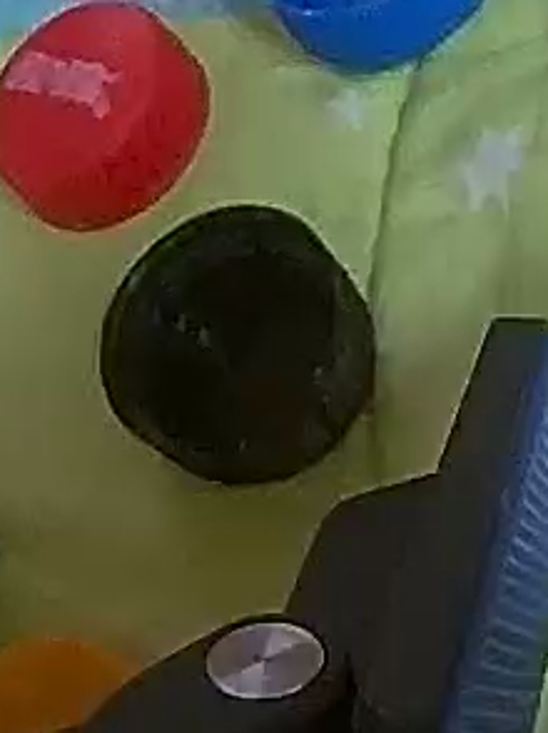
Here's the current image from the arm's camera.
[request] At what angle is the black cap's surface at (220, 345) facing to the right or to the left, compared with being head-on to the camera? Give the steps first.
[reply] Normal (right, down, forward): (-0.47, -0.31, -0.83)
Result: 32° to the left.
